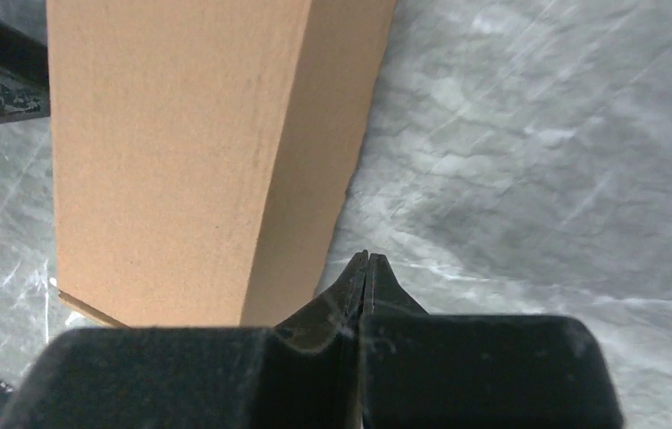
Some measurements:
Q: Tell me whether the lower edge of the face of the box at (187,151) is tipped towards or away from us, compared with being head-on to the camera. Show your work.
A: Normal (right, down, forward): (-0.35, 0.30, -0.89)
Result: Away from us
